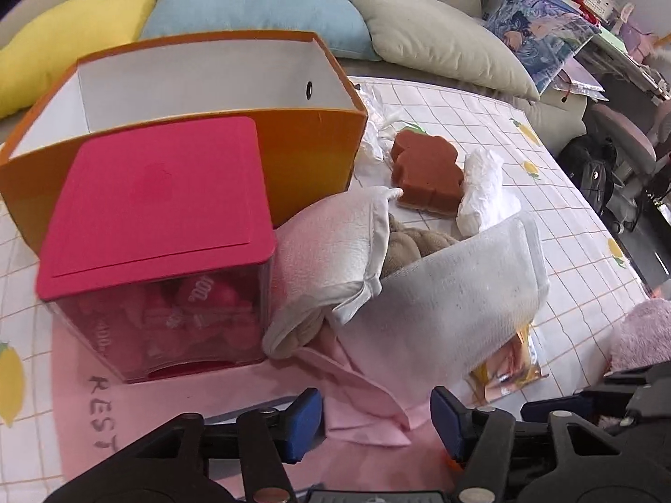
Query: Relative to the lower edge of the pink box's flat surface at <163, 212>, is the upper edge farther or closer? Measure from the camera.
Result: Farther
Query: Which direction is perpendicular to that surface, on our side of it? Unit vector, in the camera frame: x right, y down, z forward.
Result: (0.19, -0.60, -0.78)
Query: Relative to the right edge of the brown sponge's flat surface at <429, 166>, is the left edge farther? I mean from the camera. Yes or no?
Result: No
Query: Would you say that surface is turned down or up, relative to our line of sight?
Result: Up
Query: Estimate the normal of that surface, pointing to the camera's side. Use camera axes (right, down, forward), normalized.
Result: (0.10, -0.64, -0.77)
